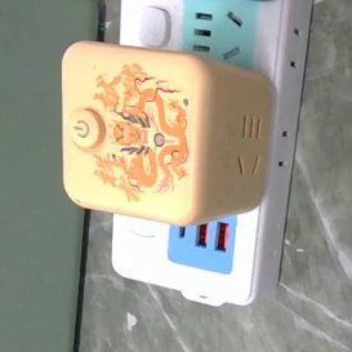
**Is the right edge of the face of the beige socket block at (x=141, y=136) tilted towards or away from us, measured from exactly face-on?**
Towards us.

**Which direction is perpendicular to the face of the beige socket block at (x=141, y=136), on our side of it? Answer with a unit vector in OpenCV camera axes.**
[-0.51, 0.02, -0.86]

